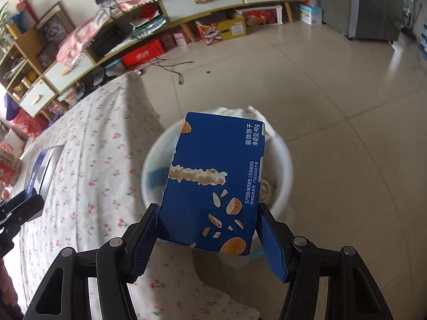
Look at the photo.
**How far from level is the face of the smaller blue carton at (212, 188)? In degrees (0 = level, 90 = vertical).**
13 deg.

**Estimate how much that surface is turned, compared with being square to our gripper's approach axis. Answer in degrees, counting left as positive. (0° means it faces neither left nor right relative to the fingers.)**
7

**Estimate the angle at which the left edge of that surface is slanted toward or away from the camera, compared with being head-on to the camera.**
4 deg away.

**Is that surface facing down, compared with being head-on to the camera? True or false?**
False.

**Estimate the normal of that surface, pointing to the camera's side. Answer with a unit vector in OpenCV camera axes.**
(-0.07, -0.31, -0.95)

